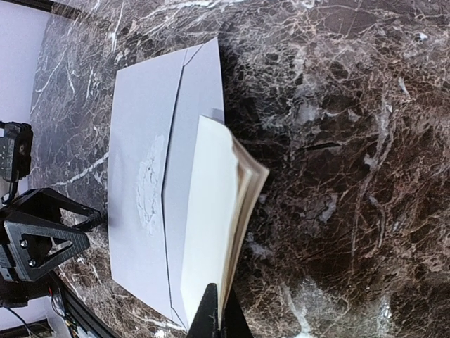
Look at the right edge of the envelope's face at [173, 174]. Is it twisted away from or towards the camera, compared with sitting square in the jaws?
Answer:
Towards.
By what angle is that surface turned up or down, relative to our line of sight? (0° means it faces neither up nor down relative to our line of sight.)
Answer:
Down by 2°.
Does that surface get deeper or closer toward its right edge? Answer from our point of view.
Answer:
Closer.
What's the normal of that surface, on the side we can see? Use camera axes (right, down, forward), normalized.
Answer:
x=-0.53, y=0.01, z=-0.85
